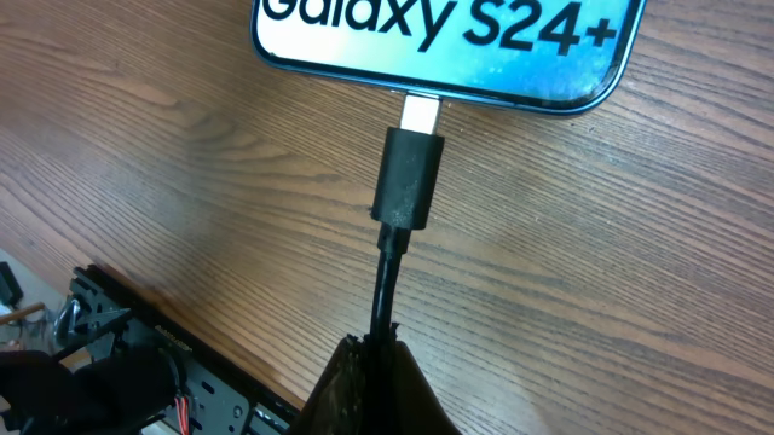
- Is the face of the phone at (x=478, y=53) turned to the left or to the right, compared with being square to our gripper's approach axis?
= Left
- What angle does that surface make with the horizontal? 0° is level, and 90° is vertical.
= 4 degrees
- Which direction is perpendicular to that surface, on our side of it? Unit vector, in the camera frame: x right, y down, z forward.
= [-0.32, 0.14, -0.94]
